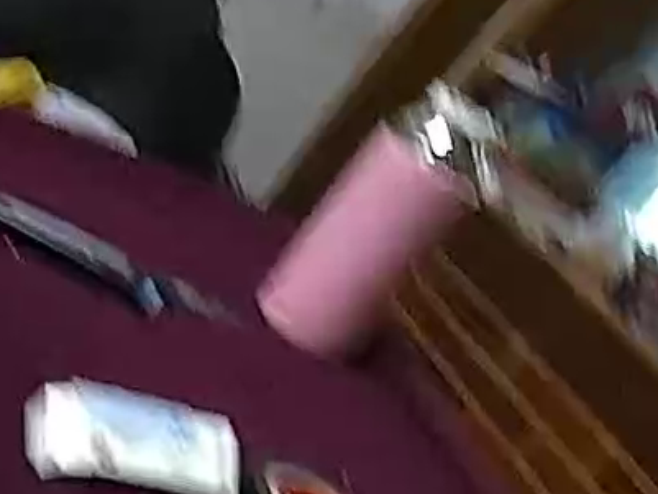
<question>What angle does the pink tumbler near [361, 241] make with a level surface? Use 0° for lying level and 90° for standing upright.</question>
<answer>89°.</answer>
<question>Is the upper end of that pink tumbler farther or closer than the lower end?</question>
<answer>Closer.</answer>
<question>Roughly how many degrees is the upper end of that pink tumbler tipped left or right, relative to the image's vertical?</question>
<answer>37° right.</answer>
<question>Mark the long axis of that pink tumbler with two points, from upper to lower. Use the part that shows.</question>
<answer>[435, 144] and [289, 340]</answer>
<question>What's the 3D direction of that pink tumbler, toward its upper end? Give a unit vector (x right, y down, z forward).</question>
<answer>(0.55, -0.81, -0.20)</answer>
